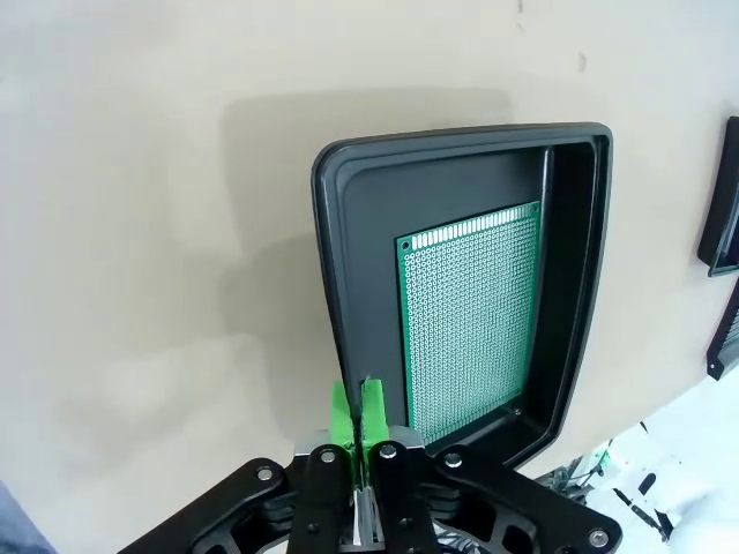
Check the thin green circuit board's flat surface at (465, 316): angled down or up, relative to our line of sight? down
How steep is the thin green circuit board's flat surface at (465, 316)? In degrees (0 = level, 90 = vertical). 5 degrees
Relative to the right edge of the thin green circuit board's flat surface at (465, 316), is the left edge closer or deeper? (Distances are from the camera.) closer
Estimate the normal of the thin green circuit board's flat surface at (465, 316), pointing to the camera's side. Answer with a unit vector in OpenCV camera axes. (0.45, 0.35, -0.82)
